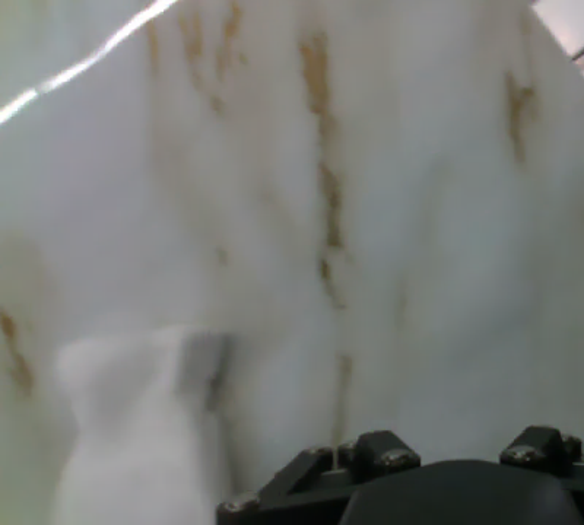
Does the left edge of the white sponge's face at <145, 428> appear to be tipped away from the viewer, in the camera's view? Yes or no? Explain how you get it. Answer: Normal (right, down, forward): x=-0.24, y=-0.03, z=-0.97
Result: yes
